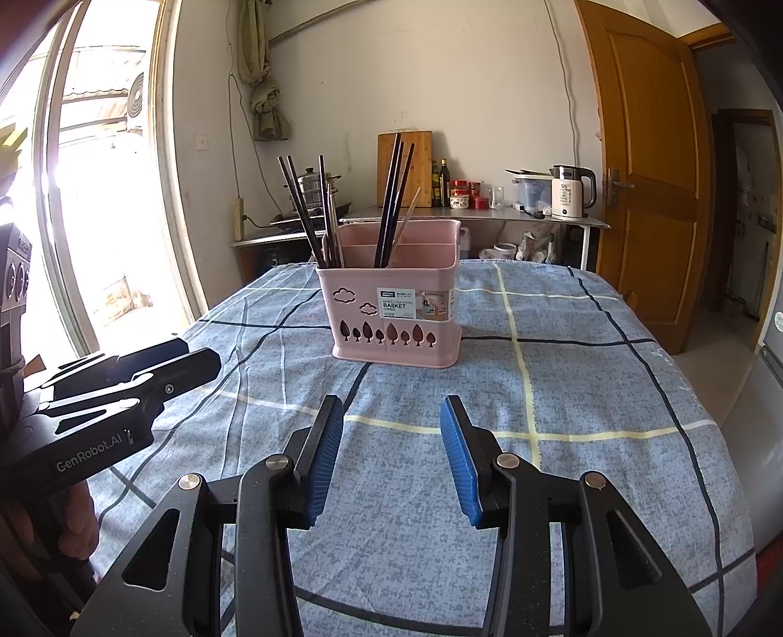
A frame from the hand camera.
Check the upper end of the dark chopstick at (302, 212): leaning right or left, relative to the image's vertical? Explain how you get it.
Ends: upper (281, 155); lower (324, 268)
Result: Left
